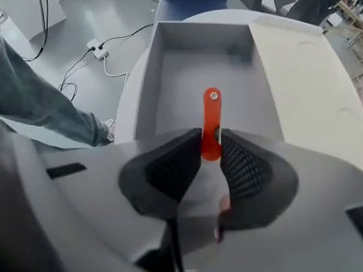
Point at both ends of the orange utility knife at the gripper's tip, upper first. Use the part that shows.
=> (x=213, y=87) and (x=210, y=160)
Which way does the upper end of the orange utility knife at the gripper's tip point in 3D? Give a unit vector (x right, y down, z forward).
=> x=0.01, y=-0.92, z=-0.40
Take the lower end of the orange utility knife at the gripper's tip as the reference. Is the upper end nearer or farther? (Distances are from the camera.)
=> nearer
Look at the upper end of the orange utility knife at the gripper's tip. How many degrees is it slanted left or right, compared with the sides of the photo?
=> 3° right
